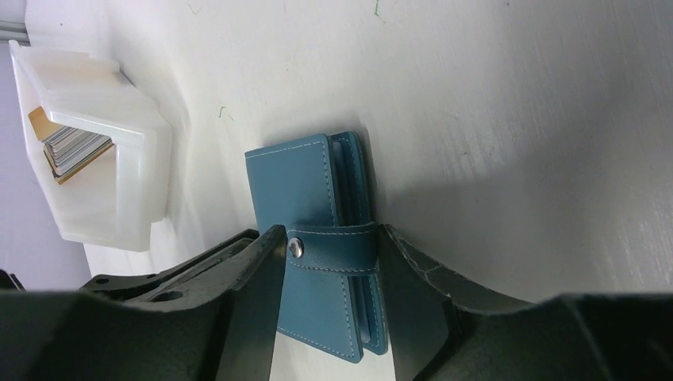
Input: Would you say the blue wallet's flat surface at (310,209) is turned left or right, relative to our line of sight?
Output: left
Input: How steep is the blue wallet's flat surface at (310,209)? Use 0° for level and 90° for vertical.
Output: 2°
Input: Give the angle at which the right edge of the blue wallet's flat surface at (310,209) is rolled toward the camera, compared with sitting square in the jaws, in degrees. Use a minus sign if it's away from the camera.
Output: 42
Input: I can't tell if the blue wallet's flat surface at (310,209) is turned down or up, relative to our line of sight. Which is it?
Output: down
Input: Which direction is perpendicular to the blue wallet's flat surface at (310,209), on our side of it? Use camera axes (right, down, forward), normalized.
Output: [-0.67, 0.15, -0.73]
